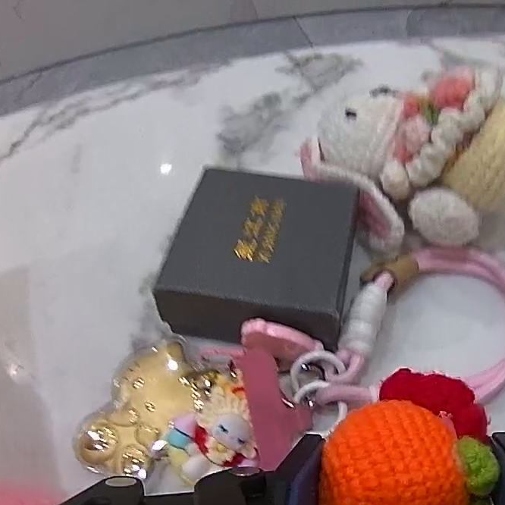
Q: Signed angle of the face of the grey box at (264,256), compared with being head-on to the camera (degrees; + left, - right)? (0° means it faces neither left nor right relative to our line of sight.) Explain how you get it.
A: Normal (right, down, forward): [-0.07, -0.65, -0.76]
Result: 4
